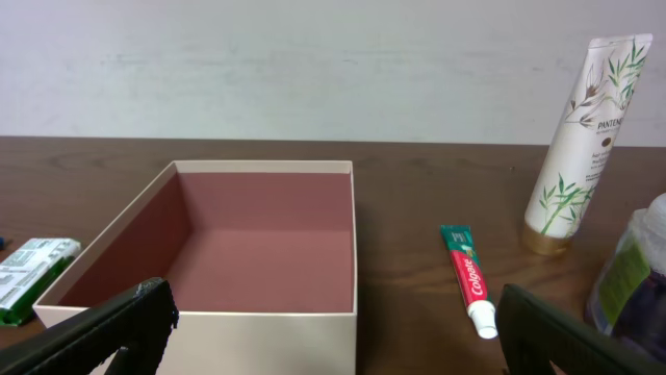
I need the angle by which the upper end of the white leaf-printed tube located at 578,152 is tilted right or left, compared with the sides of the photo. 23° right.
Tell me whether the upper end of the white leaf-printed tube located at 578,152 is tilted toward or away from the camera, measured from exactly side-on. Toward the camera.
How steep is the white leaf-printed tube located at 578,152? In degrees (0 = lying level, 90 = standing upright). 89°.
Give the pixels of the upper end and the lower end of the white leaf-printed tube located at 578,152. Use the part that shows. 629,34 and 537,252
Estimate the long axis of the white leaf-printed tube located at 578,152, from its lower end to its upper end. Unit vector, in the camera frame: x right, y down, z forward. [0.01, -0.86, -0.51]
